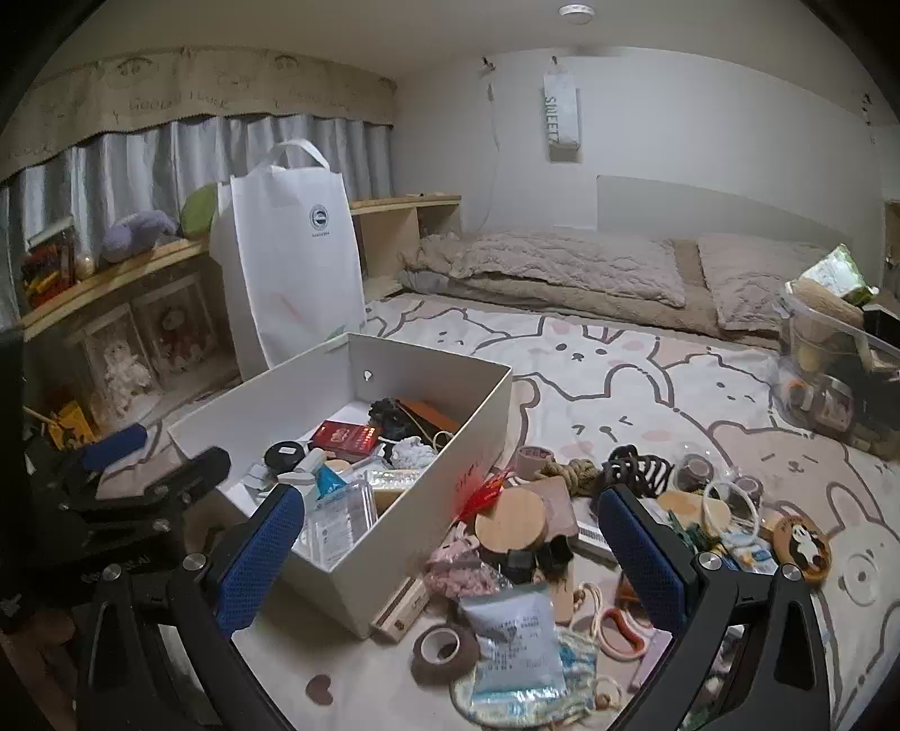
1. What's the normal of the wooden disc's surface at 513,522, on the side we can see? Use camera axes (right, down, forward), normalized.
x=-0.41, y=-0.74, z=-0.53
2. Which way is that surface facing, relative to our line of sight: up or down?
up
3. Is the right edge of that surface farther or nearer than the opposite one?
nearer
